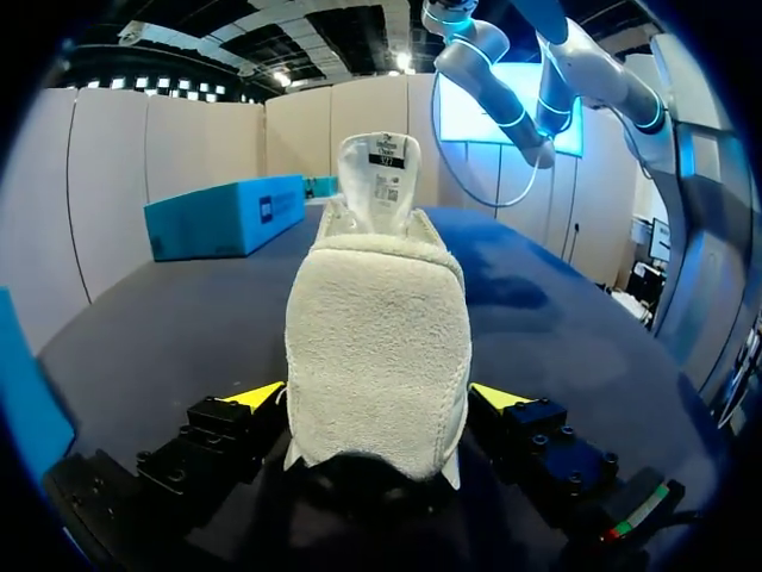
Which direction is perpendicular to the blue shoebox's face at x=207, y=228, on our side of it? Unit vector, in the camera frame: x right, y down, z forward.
(-0.01, 0.47, -0.88)
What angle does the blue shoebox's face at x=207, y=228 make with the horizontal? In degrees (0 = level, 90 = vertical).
88 degrees.
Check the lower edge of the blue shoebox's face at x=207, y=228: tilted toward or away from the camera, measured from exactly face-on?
Away from the camera.
